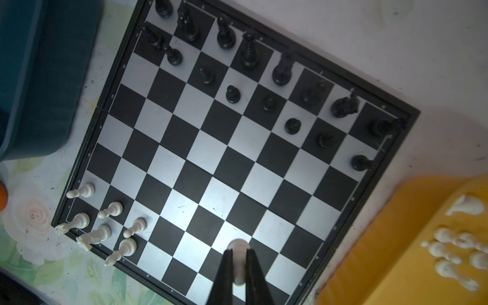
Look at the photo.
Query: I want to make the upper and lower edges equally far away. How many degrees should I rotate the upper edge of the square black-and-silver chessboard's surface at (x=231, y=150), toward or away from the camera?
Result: turn it away from the camera by 2 degrees
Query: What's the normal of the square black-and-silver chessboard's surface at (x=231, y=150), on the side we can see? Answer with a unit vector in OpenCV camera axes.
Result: (-0.06, 0.03, -1.00)
